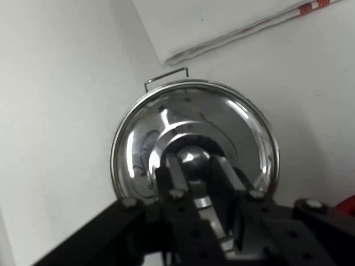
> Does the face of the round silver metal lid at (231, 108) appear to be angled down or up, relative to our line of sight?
Up
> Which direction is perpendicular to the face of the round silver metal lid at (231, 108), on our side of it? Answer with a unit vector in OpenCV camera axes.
[0.02, -0.17, -0.98]
